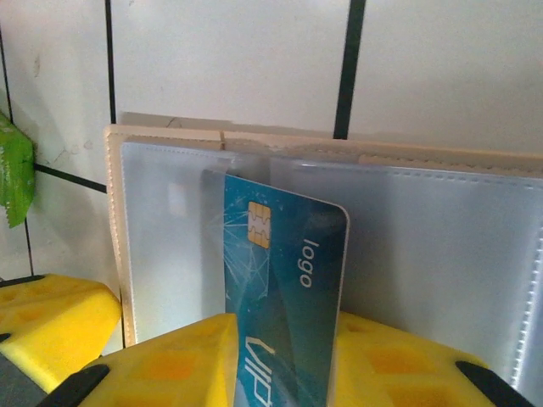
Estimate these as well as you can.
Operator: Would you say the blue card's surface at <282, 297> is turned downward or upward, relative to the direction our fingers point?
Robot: Upward
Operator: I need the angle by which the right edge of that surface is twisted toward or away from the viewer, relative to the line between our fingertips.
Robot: 41° toward the viewer
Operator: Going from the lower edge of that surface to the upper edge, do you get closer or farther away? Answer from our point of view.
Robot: Closer
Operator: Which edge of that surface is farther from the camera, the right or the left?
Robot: The left edge
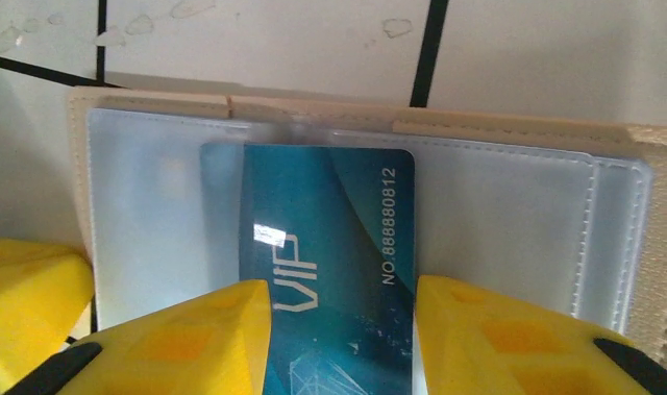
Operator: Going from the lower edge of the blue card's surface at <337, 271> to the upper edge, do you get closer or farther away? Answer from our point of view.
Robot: Closer
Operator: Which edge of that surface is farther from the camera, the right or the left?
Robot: The left edge
